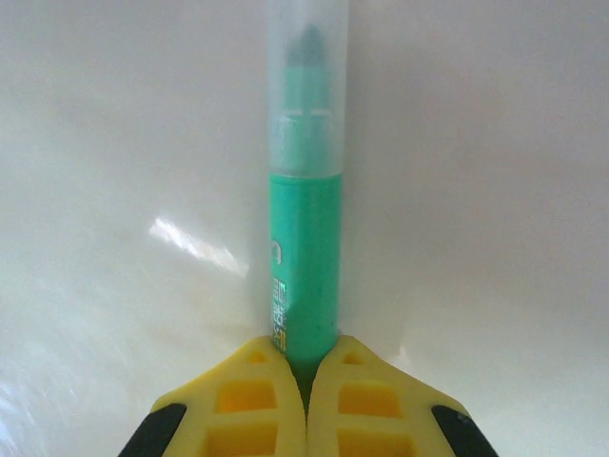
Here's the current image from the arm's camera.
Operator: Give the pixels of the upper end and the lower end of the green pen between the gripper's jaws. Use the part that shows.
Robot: (x=307, y=0) and (x=306, y=407)
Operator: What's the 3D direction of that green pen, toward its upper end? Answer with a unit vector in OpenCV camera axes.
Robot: [0.00, -0.98, -0.19]
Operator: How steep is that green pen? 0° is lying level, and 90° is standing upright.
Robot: 8 deg
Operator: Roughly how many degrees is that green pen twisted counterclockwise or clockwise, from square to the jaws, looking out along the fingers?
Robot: 0 deg
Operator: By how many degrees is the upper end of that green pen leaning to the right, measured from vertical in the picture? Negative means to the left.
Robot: 0
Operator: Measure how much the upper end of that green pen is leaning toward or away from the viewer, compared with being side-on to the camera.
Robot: 10 deg toward the viewer
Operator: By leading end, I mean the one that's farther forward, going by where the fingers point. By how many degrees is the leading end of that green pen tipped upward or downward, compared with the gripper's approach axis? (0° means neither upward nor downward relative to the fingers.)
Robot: 74 deg upward
